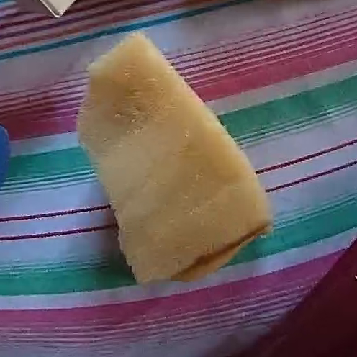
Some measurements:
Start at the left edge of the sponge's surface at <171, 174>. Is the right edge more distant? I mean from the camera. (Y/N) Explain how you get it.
Normal (right, down, forward): (-0.40, 0.09, -0.91)
Result: N
